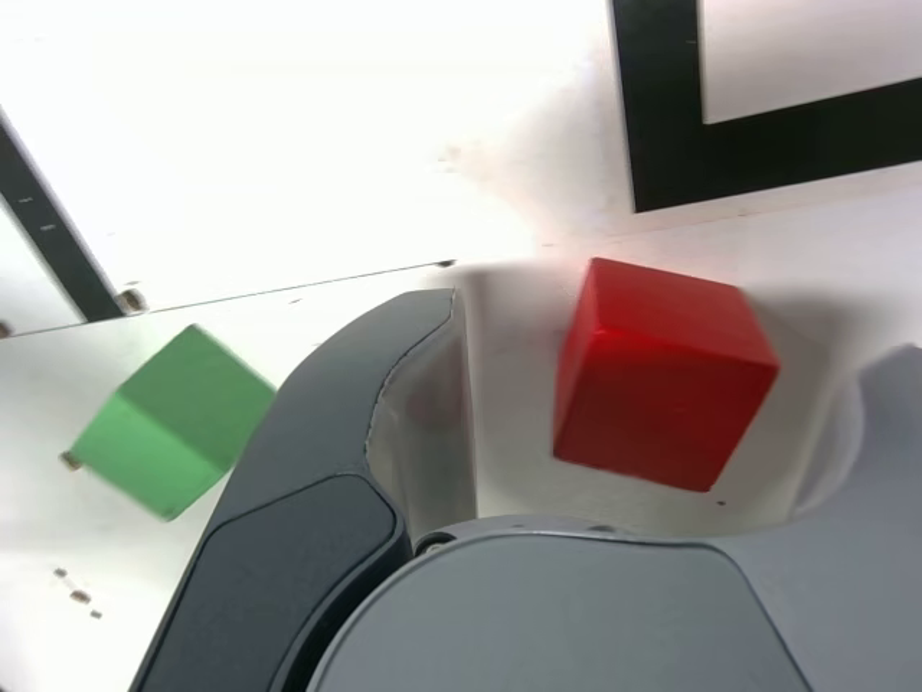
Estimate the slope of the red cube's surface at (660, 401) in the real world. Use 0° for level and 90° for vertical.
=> 2 degrees
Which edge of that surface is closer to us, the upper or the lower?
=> Upper
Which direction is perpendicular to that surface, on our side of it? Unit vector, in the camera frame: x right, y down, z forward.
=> (-0.21, 0.51, -0.84)
